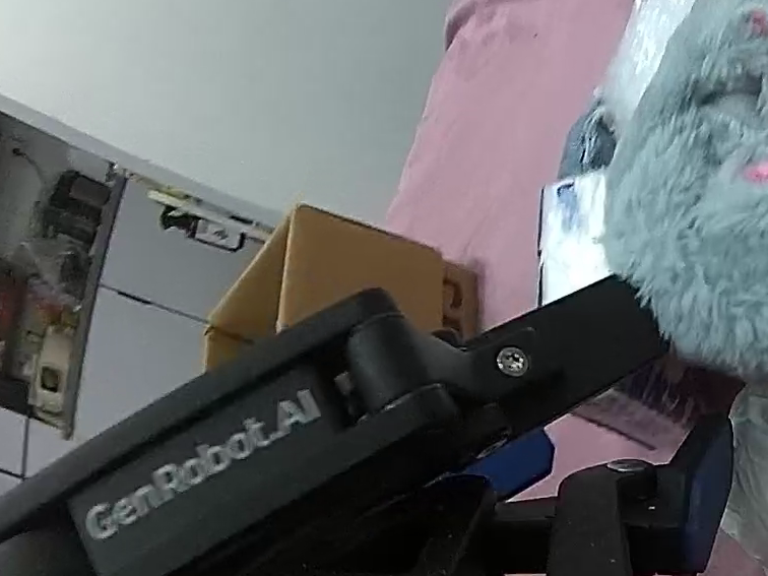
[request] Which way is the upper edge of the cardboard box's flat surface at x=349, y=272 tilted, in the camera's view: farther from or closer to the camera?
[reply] farther from the camera
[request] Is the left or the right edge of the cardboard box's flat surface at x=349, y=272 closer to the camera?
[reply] the left edge
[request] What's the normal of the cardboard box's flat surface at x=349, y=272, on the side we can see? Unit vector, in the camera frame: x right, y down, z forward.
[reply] (0.38, -0.40, -0.83)
